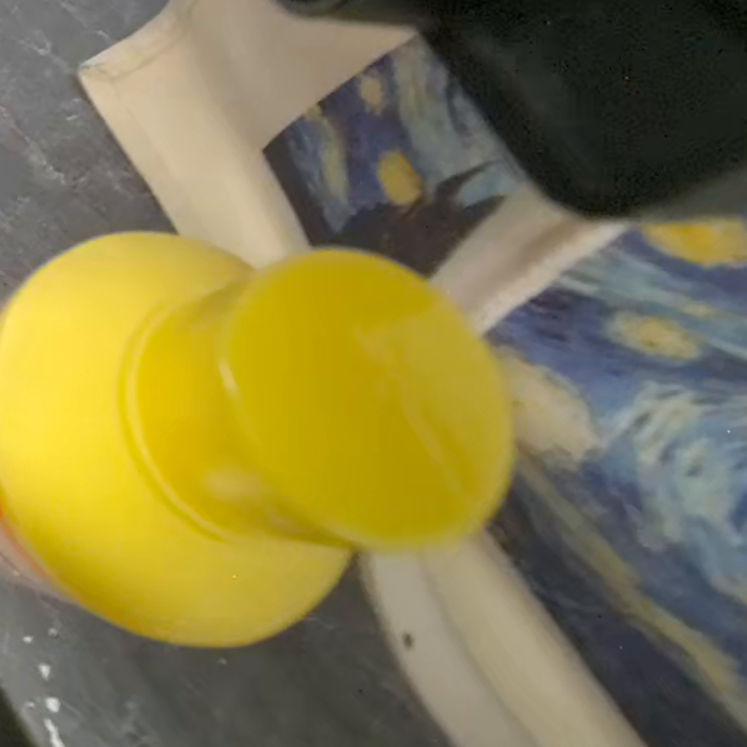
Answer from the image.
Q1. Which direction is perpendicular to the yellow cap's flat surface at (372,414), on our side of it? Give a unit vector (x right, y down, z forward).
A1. x=0.50, y=-0.14, z=-0.85

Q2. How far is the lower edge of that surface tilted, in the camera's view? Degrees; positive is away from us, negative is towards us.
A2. -7

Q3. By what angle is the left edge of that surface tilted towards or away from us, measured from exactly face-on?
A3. 30 deg towards

